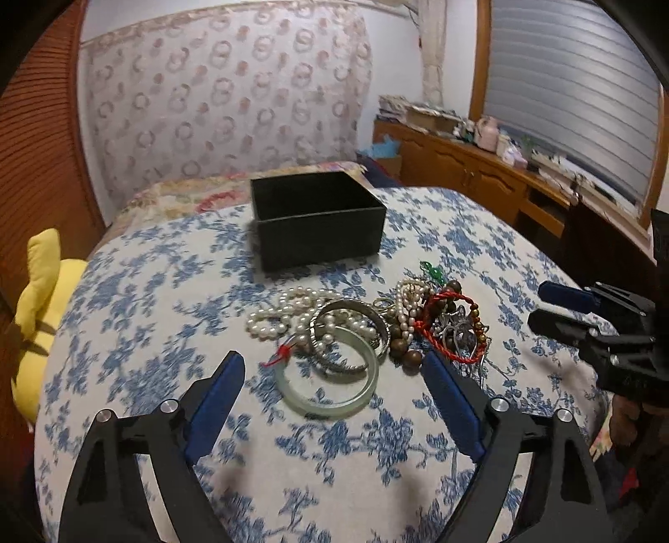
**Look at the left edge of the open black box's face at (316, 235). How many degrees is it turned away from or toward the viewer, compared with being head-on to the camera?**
Toward by 19 degrees

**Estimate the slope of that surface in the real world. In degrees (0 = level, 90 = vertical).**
89 degrees

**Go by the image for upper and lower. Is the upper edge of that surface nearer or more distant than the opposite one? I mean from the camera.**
Nearer

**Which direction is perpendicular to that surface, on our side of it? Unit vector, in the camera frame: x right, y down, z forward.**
x=0.33, y=0.62, z=-0.71

